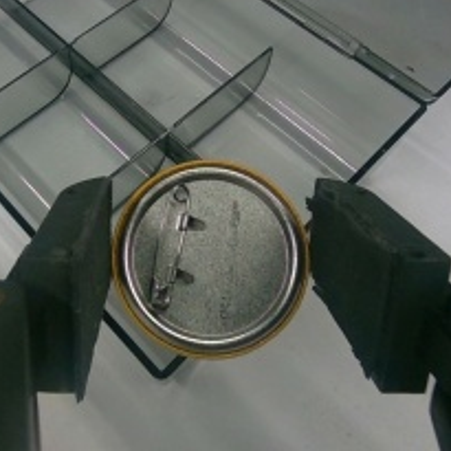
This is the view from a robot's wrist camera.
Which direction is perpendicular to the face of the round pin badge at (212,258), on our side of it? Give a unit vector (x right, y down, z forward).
(0.11, -0.16, -0.98)

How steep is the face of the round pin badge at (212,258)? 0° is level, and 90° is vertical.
13°

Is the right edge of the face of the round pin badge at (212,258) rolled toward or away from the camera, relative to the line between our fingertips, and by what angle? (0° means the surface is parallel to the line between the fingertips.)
1° toward the camera

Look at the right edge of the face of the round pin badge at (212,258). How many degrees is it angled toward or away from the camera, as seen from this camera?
5° away from the camera

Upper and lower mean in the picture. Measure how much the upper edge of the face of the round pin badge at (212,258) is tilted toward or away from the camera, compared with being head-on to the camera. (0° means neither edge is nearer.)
5° away from the camera

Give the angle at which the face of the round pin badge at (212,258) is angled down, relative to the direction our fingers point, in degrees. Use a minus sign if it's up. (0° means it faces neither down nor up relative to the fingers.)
-32

